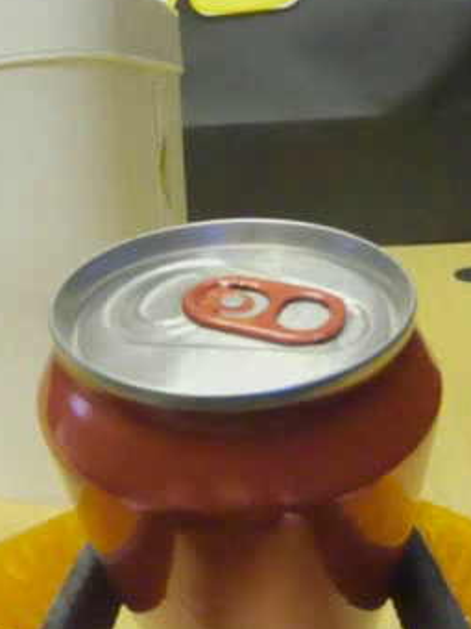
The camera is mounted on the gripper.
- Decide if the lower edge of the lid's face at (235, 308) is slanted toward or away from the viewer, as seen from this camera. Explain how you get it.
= Normal (right, down, forward): (-0.09, -0.78, -0.62)
Result: toward the viewer
